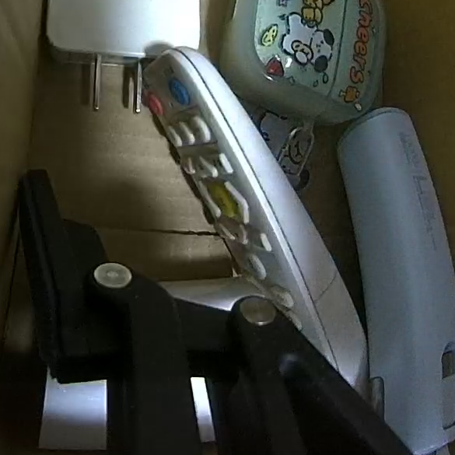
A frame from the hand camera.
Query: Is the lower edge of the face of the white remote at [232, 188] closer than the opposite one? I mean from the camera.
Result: No
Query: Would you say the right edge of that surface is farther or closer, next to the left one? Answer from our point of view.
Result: Closer
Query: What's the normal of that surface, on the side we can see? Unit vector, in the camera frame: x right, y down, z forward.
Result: [-0.77, 0.51, -0.39]
